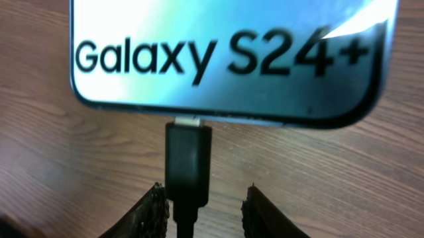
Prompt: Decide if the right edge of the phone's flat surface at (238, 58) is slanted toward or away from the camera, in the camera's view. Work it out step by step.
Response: Normal (right, down, forward): x=-0.34, y=0.04, z=-0.94
Result: Toward.

